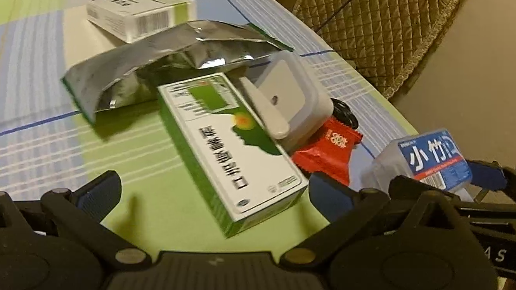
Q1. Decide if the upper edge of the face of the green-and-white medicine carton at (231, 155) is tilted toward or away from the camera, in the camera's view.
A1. Away from the camera.

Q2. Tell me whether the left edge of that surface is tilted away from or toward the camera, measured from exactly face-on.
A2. Toward the camera.

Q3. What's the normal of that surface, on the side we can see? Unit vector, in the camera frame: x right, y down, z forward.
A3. [0.27, -0.59, -0.76]

